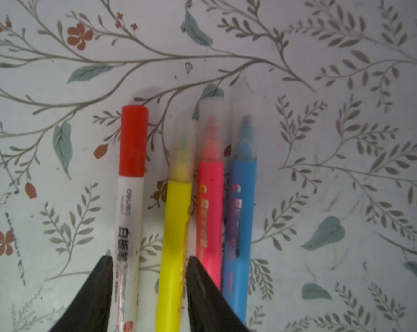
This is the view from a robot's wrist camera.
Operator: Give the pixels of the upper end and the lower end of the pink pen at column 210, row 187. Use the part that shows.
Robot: column 211, row 97 and column 208, row 287
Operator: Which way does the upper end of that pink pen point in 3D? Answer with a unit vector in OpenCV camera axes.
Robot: (0.02, -1.00, -0.02)
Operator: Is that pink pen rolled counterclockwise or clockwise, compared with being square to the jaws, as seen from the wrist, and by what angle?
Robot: clockwise by 1 deg
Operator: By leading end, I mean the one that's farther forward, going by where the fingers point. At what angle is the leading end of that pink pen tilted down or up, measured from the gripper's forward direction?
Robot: up by 64 deg
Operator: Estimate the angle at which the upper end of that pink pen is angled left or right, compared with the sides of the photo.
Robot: right by 1 deg
